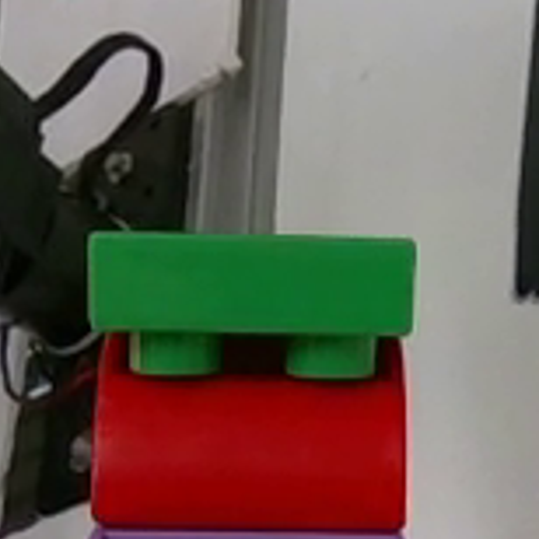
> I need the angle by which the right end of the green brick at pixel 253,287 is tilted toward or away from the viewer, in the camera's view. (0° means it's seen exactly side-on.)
Toward the viewer by 1°
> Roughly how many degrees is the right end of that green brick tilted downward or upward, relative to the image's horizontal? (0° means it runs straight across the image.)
Downward by 2°
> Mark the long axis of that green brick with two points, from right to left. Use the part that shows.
412,292 and 92,283
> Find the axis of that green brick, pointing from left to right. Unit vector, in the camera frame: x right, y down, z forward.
x=1.00, y=0.03, z=-0.01
